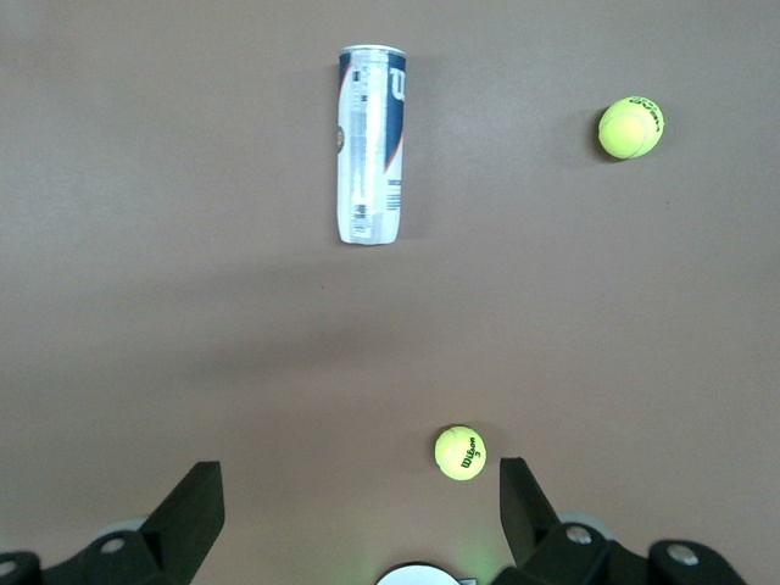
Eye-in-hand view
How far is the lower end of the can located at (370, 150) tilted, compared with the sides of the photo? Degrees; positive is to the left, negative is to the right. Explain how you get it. Ends: lower (370, 244); upper (370, 46)
Result: 0
